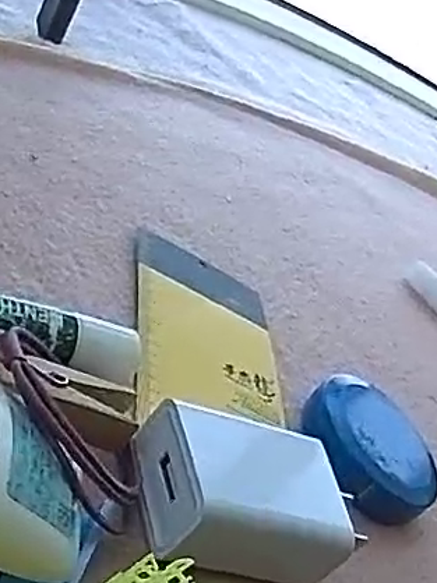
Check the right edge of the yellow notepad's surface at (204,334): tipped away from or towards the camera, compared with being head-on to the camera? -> Away.
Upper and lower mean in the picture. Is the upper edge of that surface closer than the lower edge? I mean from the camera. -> No.
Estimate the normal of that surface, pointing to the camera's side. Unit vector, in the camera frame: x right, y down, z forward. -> (0.55, -0.70, -0.45)
